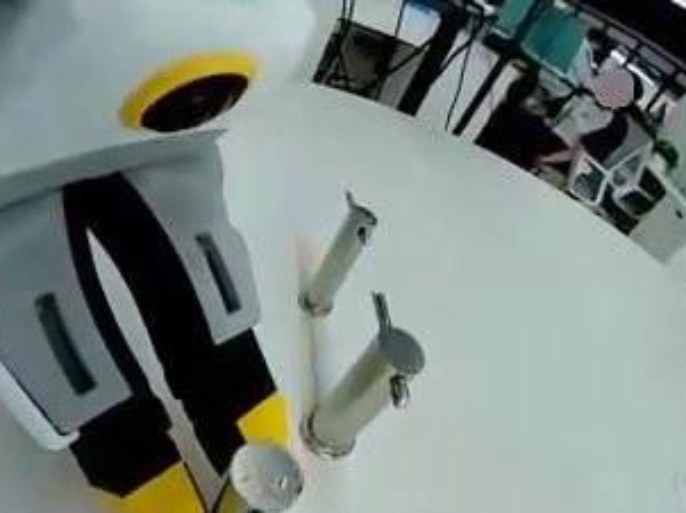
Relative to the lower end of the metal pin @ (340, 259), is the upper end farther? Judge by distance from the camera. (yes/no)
no
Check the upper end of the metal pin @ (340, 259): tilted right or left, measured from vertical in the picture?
right
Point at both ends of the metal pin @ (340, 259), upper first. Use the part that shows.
(370, 205) and (309, 314)
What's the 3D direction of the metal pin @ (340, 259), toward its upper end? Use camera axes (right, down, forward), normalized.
[0.40, -0.71, -0.58]
